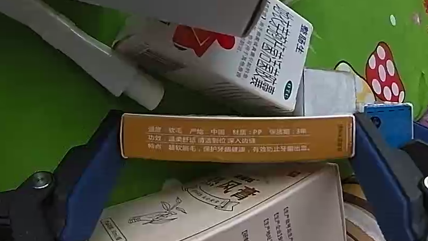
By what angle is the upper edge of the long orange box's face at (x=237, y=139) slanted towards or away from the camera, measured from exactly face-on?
Towards by 5 degrees.
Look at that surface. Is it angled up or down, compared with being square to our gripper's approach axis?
Up.
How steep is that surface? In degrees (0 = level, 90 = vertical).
30 degrees.
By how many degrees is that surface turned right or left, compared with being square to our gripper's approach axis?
Right by 3 degrees.
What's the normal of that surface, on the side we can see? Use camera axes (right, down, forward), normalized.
[-0.01, 0.03, -1.00]
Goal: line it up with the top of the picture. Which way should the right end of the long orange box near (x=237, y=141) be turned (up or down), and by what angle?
0 degrees.
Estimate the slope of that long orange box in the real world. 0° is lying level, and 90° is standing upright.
30 degrees.
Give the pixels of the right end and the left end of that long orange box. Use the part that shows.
(x=356, y=136) and (x=119, y=135)
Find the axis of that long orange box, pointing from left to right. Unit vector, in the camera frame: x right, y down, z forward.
[1.00, 0.02, 0.00]
